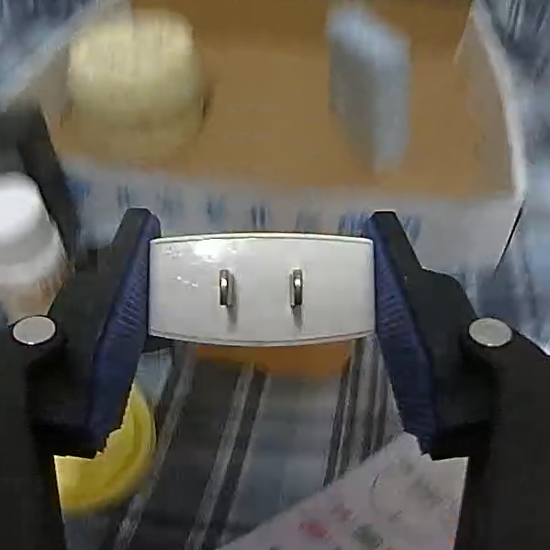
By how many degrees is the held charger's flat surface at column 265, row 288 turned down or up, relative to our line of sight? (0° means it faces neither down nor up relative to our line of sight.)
9° up
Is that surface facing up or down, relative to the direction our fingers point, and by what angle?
45° up
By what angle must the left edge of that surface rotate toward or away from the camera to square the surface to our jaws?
turn it 2° toward the camera
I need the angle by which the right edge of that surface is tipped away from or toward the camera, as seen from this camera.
1° toward the camera
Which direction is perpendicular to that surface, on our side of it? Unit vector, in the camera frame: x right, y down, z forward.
x=0.00, y=-0.18, z=-0.98
